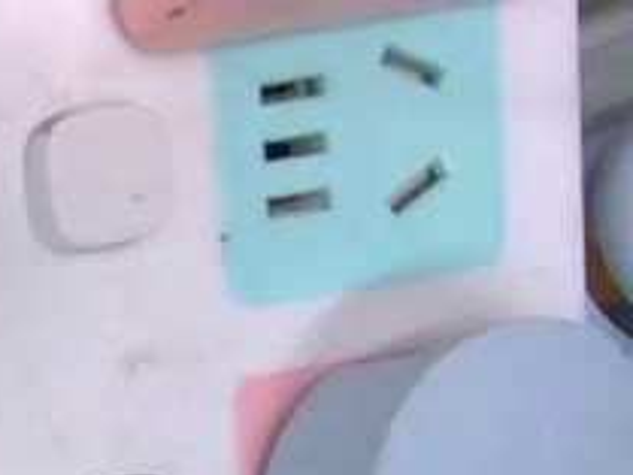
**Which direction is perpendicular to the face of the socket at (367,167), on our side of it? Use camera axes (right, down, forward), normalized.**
x=0.63, y=-0.18, z=-0.76

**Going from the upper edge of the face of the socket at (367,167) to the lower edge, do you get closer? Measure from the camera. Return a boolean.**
true

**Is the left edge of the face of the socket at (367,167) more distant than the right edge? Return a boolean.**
false

